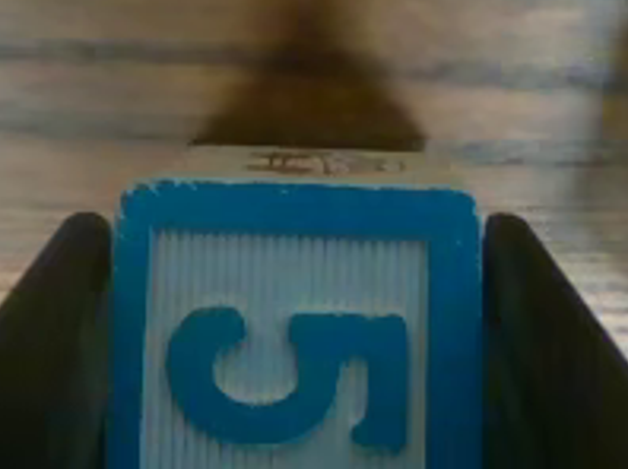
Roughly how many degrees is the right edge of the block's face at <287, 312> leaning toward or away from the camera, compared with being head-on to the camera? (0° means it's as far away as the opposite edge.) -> 0°.
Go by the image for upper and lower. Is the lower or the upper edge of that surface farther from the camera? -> The lower edge.
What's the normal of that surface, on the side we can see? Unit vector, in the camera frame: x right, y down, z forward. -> (0.02, 0.14, -0.99)
